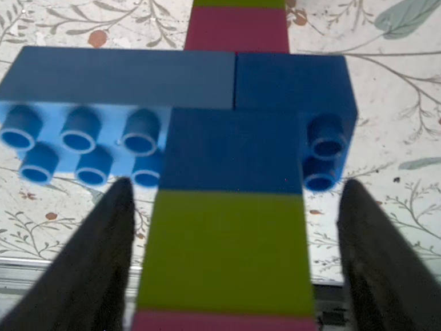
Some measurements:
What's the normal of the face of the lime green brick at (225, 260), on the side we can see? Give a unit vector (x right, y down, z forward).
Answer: [-0.01, -0.44, -0.90]
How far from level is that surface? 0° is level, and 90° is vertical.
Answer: 86°
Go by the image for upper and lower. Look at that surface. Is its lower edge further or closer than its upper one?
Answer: closer
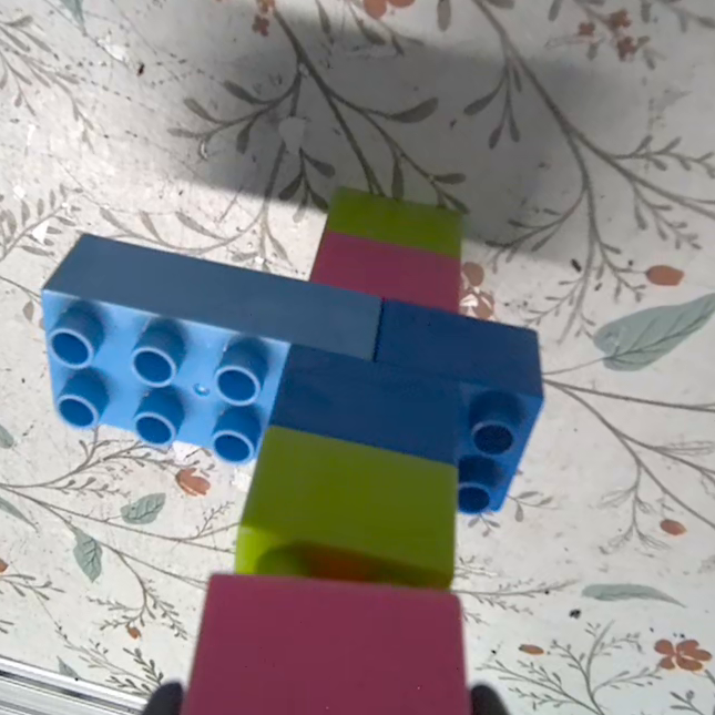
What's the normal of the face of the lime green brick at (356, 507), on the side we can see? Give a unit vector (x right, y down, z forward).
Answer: [0.17, -0.71, -0.68]
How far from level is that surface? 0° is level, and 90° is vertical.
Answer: 87°
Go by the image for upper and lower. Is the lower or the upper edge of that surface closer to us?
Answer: the lower edge
